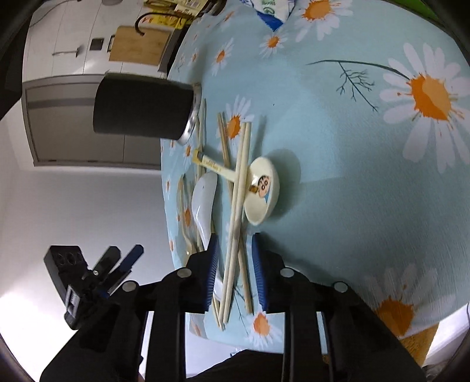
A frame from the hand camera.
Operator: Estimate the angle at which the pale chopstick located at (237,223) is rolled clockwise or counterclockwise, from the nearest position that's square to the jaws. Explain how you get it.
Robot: Ends: upper (248,122); lower (225,323)
Axis, lower to upper (right, down, forward): (0.10, -0.98, -0.18)
Fingers: (-0.01, -0.24, 0.97)
Result: 6 degrees CW.
